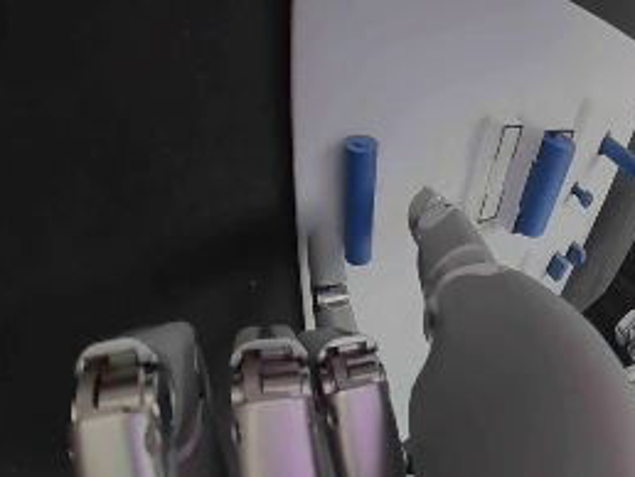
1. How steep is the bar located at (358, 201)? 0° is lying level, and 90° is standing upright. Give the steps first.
Ends: upper (361, 135); lower (356, 266)
Axis, lower to upper (right, down, forward): (-0.05, -0.82, -0.57)
Up: (0.36, 0.52, -0.77)
Result: 0 deg
